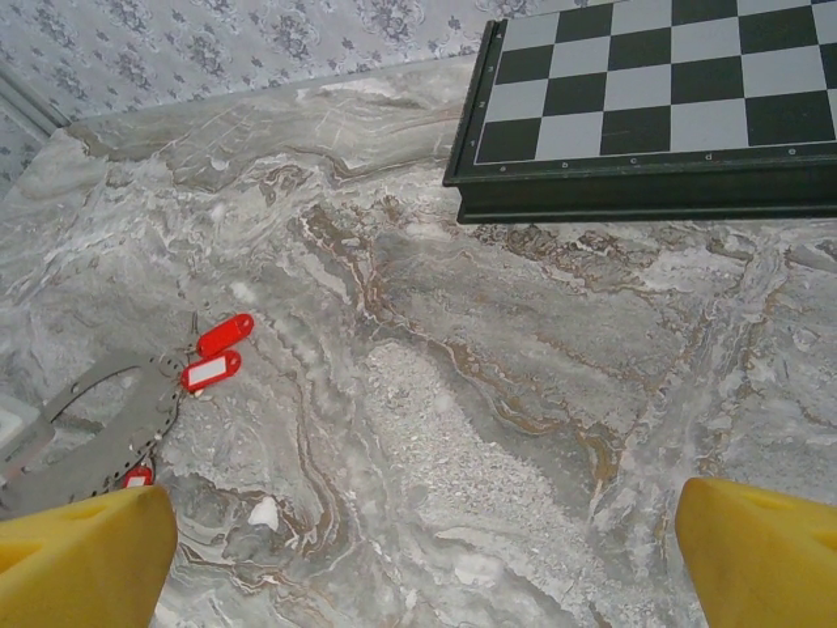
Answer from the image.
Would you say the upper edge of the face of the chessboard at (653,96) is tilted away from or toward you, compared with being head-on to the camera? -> away from me
